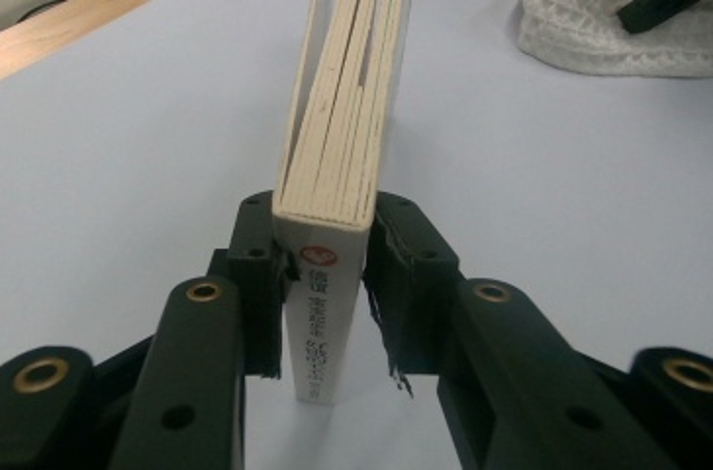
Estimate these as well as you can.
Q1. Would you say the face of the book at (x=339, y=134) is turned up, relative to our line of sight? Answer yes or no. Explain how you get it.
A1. Normal (right, down, forward): x=0.09, y=-0.40, z=-0.91
Result: Yes.

